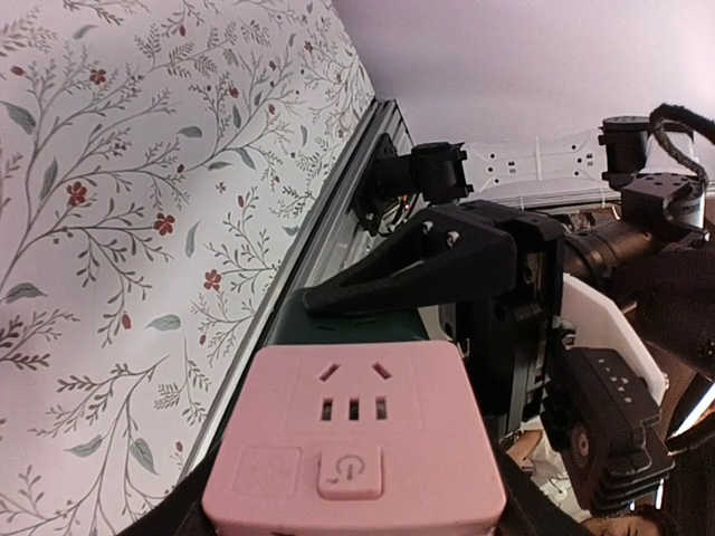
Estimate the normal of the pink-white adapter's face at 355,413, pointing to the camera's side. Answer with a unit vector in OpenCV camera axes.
(0.01, -0.88, -0.48)

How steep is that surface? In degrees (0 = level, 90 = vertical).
72 degrees.

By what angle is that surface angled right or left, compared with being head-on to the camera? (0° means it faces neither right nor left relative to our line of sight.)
Right by 1 degree.

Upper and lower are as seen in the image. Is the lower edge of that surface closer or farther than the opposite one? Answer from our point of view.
Closer.

